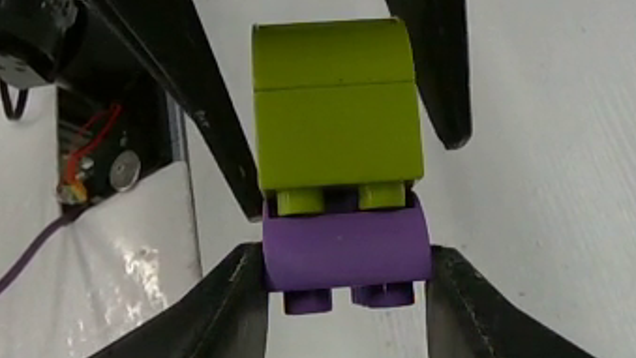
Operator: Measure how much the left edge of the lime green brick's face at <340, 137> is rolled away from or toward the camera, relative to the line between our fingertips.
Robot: 3 degrees toward.
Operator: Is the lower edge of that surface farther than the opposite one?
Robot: No.
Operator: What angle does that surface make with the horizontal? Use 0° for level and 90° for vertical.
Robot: 36 degrees.
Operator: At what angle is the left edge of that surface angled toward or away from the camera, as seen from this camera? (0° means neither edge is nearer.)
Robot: 2 degrees toward.
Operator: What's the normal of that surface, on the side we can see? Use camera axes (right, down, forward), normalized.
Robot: x=0.00, y=-0.15, z=-0.99
